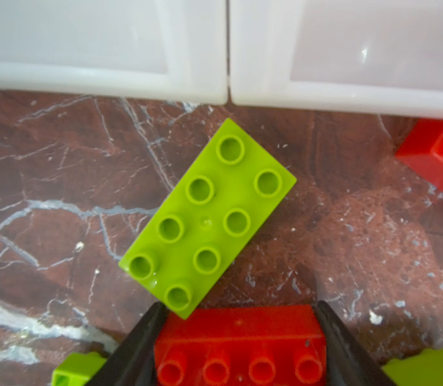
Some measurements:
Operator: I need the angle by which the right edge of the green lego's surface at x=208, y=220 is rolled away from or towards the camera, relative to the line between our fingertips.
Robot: 1 deg towards the camera.
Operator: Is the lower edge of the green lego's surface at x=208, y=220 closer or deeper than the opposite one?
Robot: Deeper.
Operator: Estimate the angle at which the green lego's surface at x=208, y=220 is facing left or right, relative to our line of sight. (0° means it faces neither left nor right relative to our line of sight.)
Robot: 8 deg left.
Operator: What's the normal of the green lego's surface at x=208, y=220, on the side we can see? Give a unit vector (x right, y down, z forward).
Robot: [-0.09, 0.10, -0.99]
